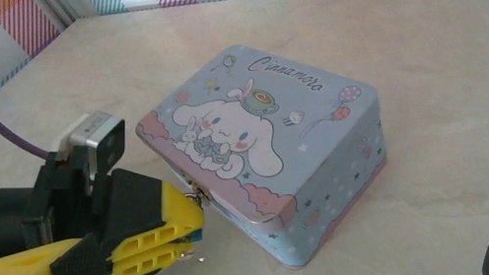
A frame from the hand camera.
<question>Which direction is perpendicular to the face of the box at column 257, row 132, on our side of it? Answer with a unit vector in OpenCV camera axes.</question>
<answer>(-0.37, -0.64, -0.67)</answer>
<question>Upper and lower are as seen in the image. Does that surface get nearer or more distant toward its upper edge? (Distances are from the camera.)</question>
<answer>more distant</answer>
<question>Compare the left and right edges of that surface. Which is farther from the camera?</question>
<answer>left</answer>
